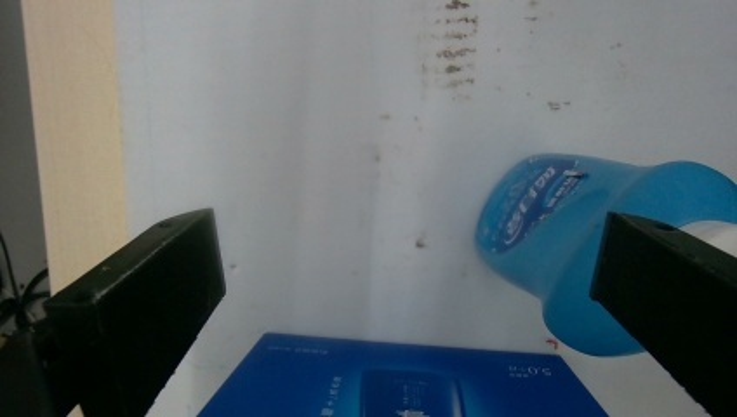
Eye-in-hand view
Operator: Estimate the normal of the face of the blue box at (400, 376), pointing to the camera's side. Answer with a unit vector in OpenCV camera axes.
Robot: x=0.05, y=-0.99, z=-0.13
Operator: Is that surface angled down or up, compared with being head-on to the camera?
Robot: Up
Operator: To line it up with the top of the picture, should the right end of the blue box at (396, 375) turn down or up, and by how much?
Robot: Turn it up by 2 degrees
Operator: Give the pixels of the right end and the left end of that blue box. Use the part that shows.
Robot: (599, 382) and (209, 367)
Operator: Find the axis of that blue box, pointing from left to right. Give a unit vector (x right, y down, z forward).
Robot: x=1.00, y=0.04, z=0.01
